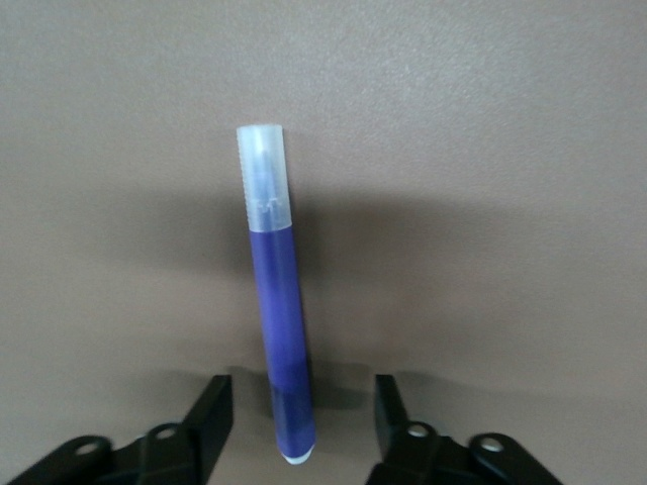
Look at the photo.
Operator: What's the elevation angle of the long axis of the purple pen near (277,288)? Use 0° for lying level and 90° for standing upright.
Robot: 1 degree
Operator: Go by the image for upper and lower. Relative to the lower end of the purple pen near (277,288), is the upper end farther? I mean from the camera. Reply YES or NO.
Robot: NO
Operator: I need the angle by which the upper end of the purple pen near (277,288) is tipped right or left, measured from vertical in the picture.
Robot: left by 7 degrees
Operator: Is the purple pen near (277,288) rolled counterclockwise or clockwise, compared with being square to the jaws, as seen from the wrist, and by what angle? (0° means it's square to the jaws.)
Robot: counterclockwise by 4 degrees
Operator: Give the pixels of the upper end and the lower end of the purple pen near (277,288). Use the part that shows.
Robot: (258,125) and (299,463)
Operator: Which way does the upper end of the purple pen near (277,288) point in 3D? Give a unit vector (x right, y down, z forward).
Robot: x=-0.09, y=-0.97, z=-0.21
